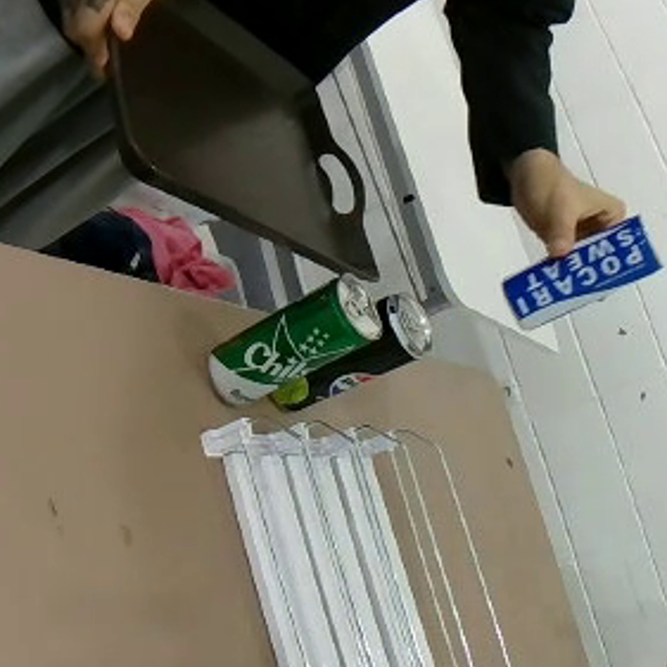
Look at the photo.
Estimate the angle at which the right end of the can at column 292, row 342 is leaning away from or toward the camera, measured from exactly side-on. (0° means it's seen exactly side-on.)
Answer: toward by 29°
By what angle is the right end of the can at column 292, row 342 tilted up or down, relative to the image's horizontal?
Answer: up by 29°
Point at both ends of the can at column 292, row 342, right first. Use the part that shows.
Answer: column 371, row 299 and column 214, row 386
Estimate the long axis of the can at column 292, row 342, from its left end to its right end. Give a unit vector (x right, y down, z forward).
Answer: x=0.79, y=-0.43, z=-0.43
